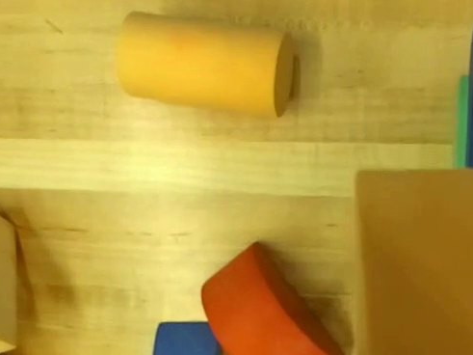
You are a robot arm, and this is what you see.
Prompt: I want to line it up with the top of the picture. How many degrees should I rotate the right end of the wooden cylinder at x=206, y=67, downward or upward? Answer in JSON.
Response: {"turn": "up", "degrees": 9}

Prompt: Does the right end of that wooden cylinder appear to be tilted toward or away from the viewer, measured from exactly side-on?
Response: toward

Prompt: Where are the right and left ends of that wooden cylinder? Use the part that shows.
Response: x=293, y=81 and x=116, y=53

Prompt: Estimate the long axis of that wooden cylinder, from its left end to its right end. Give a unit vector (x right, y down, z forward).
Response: (0.95, 0.15, -0.28)

